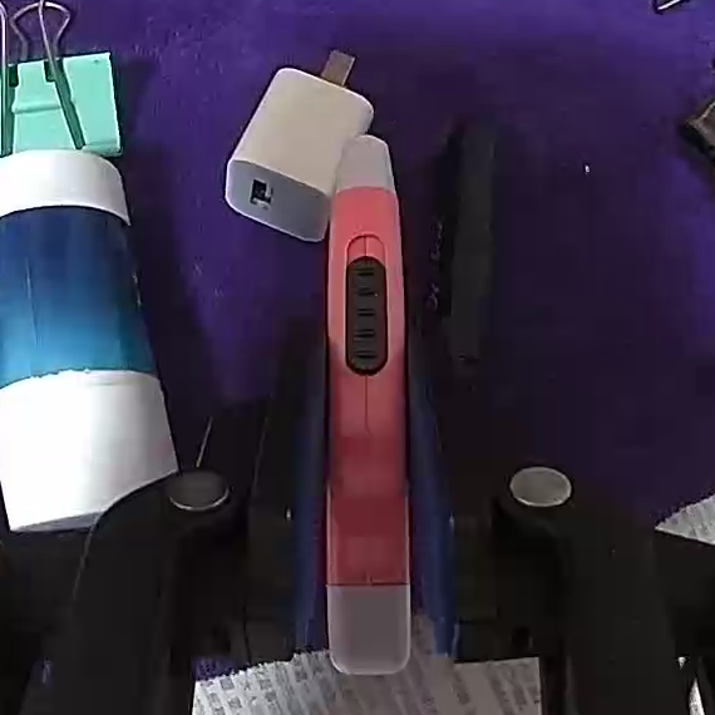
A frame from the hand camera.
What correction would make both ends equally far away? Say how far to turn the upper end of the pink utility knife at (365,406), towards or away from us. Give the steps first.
Ends: upper (366,136); lower (364,674)
Axis, lower to upper (right, down, forward): [0.01, -0.97, 0.24]
Result: Turn it towards us by 12°
